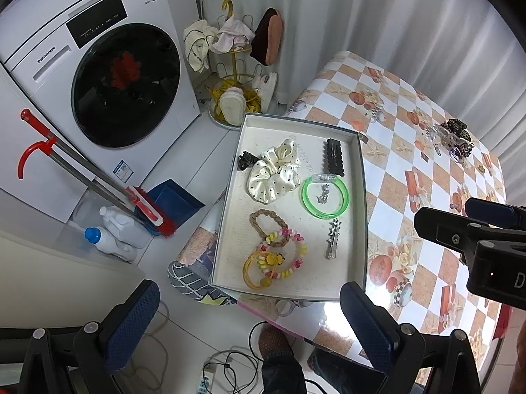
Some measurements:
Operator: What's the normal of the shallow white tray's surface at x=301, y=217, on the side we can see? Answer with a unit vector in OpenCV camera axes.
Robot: (0.04, -0.40, -0.92)
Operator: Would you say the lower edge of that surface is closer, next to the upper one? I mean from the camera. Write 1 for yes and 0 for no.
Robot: 1
